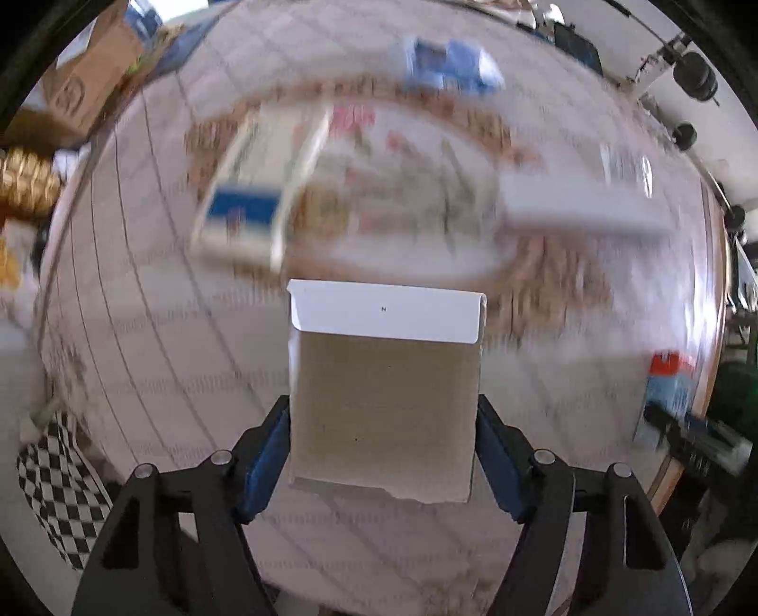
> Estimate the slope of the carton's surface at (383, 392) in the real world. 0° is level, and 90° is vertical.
3 degrees
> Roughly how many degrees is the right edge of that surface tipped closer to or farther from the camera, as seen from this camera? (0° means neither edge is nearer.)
closer by 3 degrees
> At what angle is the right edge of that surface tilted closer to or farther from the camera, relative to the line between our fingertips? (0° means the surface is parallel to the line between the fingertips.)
closer by 4 degrees
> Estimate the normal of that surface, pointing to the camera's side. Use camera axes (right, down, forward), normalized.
(-0.06, -0.10, -0.99)
